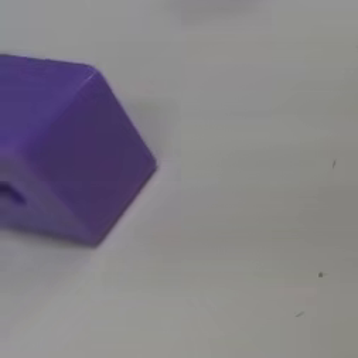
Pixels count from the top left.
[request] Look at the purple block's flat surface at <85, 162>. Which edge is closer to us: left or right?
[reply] left
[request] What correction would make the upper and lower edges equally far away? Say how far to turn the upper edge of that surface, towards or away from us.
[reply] turn it 6 degrees away from us
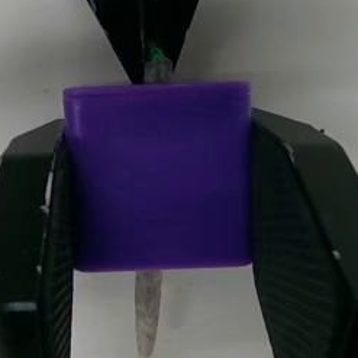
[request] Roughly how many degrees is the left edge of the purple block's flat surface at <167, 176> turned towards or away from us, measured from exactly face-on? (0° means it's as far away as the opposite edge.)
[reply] 7 degrees towards
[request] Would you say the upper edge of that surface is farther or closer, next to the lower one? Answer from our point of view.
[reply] closer
